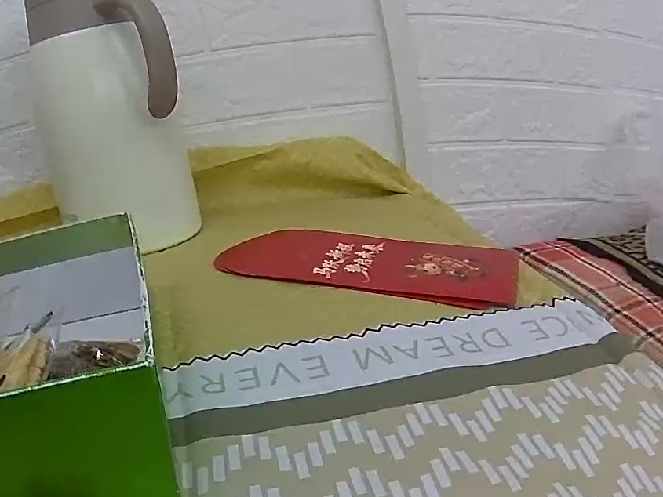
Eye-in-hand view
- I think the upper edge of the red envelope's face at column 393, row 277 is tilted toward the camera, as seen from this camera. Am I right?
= no
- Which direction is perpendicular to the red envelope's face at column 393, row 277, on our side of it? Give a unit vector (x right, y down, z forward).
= x=-0.08, y=-0.94, z=-0.34
